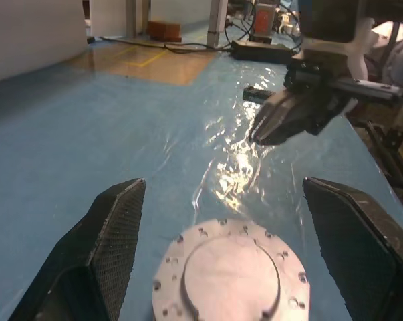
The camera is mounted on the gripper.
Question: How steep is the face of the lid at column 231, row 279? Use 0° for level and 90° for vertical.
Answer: 5°

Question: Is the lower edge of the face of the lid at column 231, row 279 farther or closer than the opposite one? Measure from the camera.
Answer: Closer

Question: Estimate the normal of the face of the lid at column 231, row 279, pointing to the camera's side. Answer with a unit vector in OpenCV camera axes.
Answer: (0.05, -0.80, -0.60)

